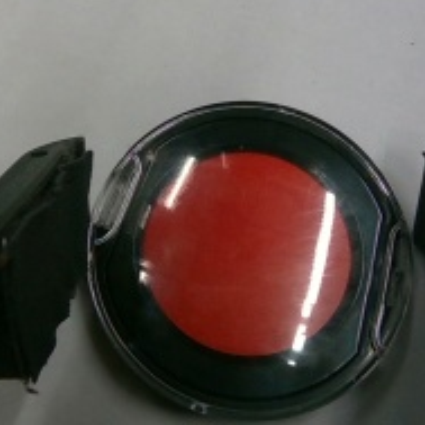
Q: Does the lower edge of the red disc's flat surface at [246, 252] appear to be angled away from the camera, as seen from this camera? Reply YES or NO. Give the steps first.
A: Normal (right, down, forward): (0.03, -0.30, -0.95)
Result: NO
